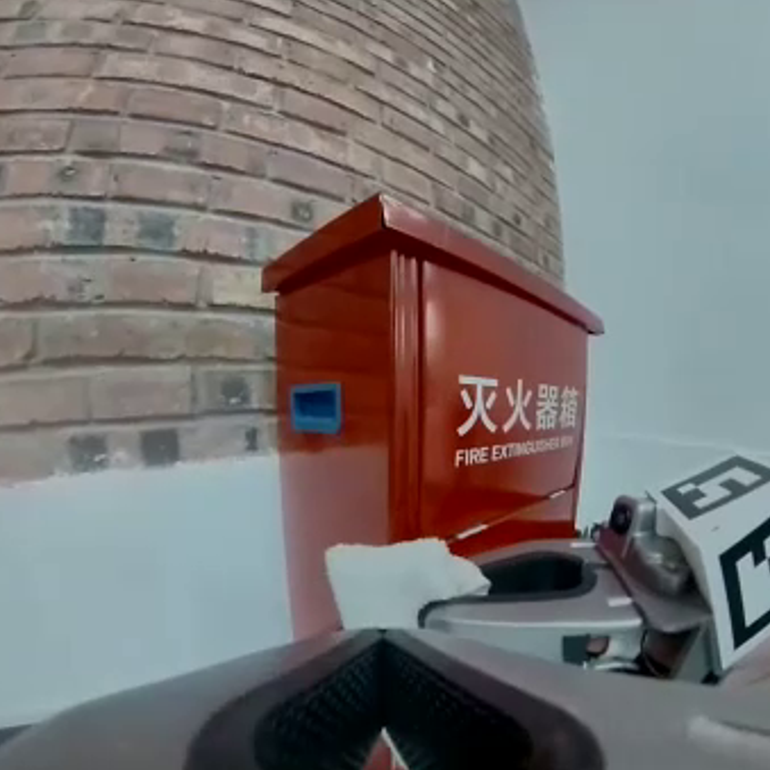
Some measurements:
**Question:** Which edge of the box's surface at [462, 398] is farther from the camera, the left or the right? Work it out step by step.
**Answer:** Normal (right, down, forward): [0.62, -0.03, -0.78]
Result: right

